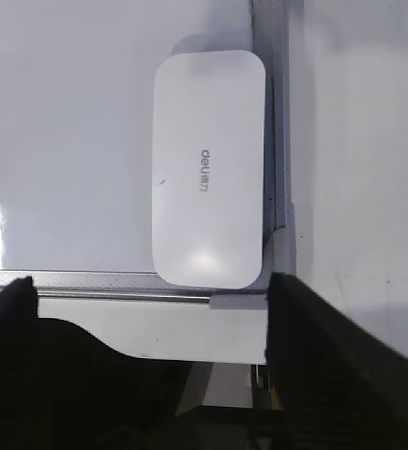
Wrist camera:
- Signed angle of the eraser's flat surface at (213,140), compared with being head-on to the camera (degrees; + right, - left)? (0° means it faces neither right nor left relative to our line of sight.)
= -9
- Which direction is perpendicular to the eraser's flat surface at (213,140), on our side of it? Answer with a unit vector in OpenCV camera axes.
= (-0.18, -0.01, -0.98)
